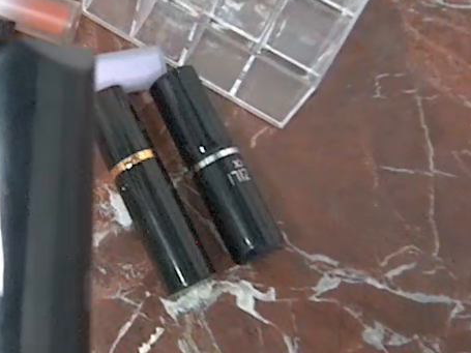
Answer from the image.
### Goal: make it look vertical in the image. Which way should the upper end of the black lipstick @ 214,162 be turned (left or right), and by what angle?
turn it right by 27 degrees

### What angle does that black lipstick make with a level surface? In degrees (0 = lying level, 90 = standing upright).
1 degree

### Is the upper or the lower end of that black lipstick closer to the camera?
the lower end

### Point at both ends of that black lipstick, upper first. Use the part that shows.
168,71 and 262,257

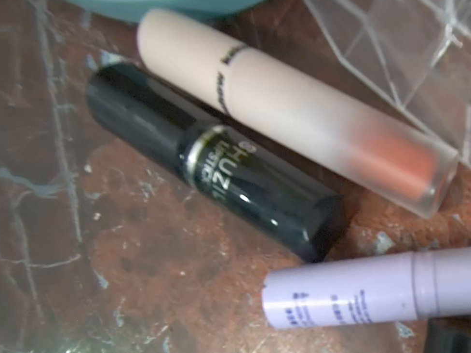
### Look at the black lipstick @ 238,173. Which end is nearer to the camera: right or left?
the right end

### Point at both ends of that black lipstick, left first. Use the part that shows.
92,76 and 338,239

